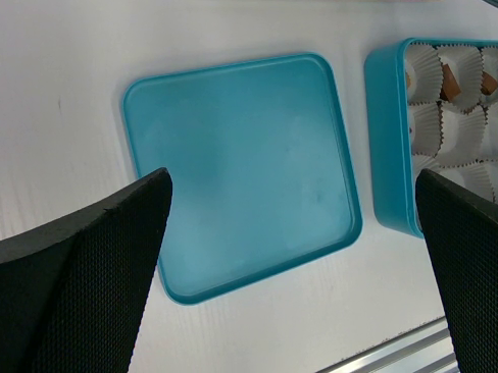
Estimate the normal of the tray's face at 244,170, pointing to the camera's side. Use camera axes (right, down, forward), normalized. [0.28, 0.10, -0.95]
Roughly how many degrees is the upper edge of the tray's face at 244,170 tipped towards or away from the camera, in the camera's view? 4° towards
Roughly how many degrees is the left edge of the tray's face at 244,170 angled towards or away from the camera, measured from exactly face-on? 16° towards
